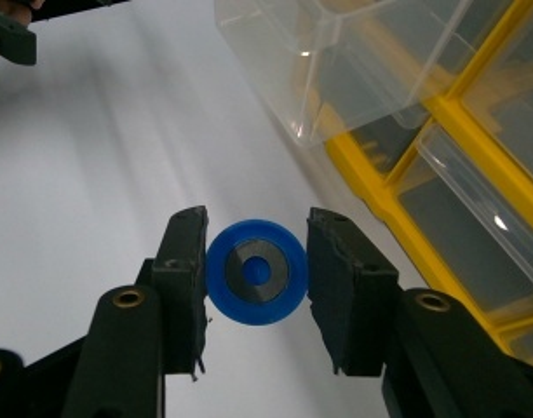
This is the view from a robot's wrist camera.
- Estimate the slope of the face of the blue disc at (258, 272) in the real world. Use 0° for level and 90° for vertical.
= 20 deg
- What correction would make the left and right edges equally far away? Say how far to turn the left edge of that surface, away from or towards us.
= turn it 3 deg away from us
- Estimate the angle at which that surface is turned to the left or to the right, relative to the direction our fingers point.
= 4 deg left
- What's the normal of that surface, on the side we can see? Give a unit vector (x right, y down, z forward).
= x=0.07, y=-0.15, z=-0.99
